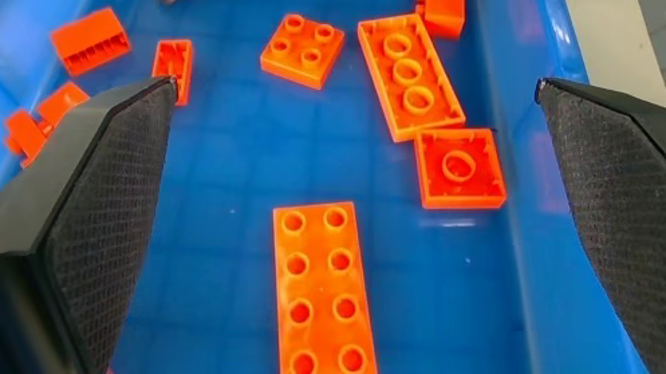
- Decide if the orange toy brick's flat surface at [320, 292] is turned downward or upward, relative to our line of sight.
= upward
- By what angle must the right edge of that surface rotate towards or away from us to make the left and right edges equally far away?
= turn it away from us by 1 deg
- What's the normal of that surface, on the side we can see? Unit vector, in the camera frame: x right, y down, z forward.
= (0.00, -0.40, -0.92)
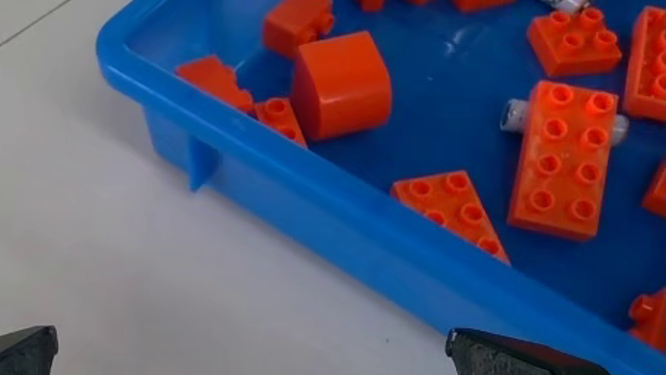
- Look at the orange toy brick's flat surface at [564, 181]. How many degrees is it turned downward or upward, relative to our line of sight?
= upward by 27 deg
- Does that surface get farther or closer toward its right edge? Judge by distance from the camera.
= farther
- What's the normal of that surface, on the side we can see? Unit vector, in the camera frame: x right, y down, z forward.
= (0.10, -0.42, -0.90)
